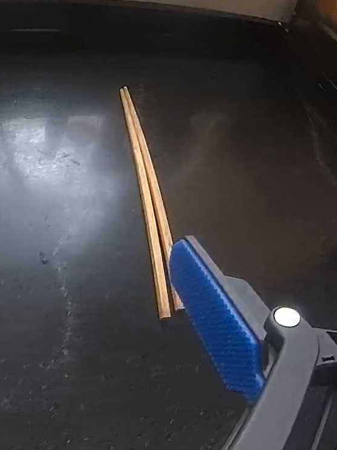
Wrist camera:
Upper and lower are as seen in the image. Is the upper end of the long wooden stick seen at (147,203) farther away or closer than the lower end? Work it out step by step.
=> Ends: upper (121,88); lower (164,319)
Axis, lower to upper (right, down, forward): x=-0.19, y=-0.85, z=0.49
Result: farther away
